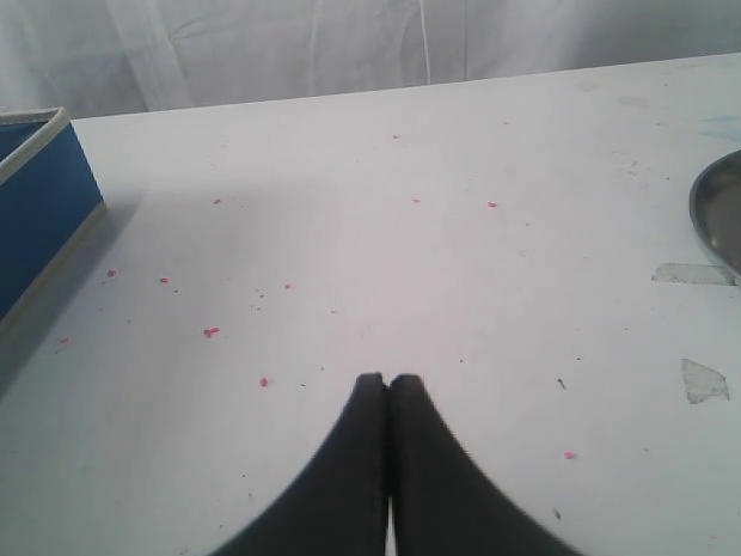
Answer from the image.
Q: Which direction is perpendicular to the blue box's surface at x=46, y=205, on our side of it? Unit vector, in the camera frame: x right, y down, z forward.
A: [1.00, 0.02, -0.07]
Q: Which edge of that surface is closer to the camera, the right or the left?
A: The left edge
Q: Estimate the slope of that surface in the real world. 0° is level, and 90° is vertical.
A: 86 deg
